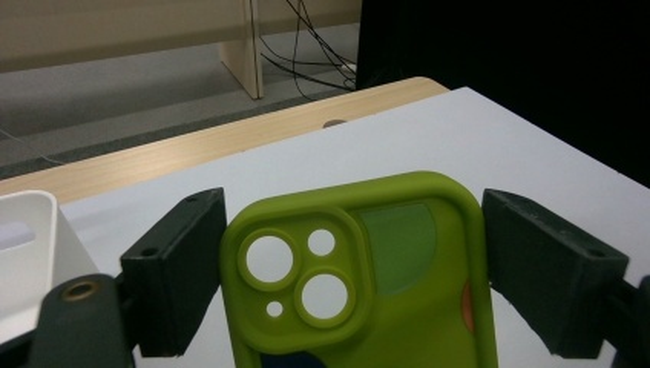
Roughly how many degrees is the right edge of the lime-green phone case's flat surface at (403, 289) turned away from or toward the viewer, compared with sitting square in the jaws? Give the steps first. Normal (right, down, forward): [-0.02, 0.11, -0.99]
Line between the fingertips: [1.00, 0.00, 0.00]
Result: toward the viewer by 1°
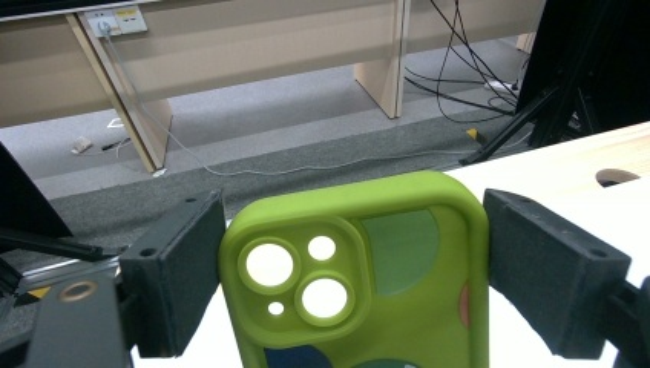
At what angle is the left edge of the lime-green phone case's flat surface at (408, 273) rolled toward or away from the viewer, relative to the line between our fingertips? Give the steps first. Normal (right, down, forward): [0.03, 0.21, -0.98]
Line between the fingertips: [1.00, 0.00, 0.00]
Result: toward the viewer by 2°
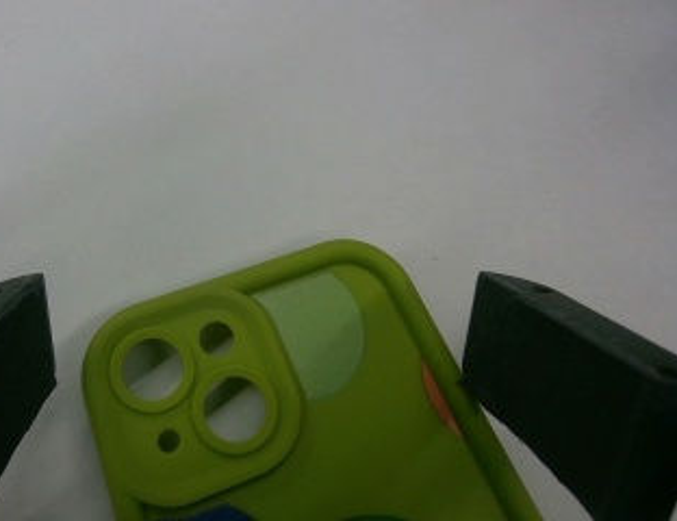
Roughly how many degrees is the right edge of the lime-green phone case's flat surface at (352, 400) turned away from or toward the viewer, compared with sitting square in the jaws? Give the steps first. Normal (right, down, forward): [0.29, -0.40, -0.87]
Line between the fingertips: [0.97, 0.00, 0.24]
Result: away from the viewer by 4°
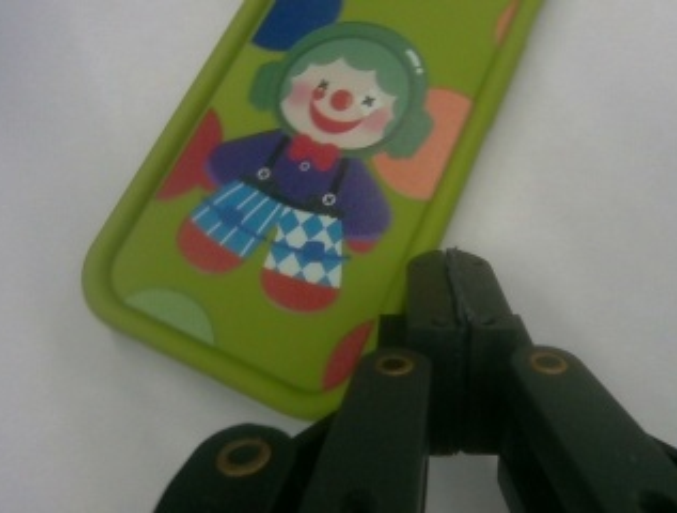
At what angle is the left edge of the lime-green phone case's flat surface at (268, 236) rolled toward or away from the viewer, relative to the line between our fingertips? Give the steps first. Normal (right, down, forward): [-0.22, -0.20, -0.95]
Line between the fingertips: [0.99, 0.01, -0.13]
Result: away from the viewer by 5°
